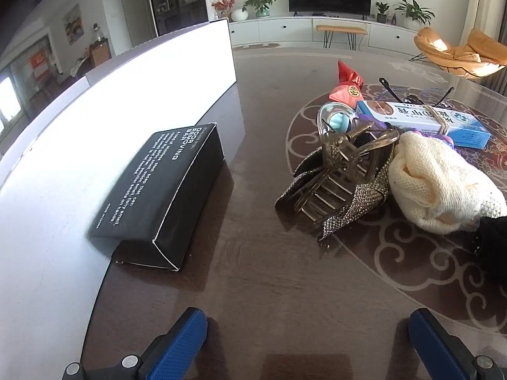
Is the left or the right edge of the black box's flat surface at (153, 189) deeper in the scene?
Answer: left
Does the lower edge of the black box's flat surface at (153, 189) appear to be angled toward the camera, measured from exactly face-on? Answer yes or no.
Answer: yes
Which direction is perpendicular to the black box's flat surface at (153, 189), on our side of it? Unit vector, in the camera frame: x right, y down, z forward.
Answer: x=-0.17, y=-0.69, z=-0.71
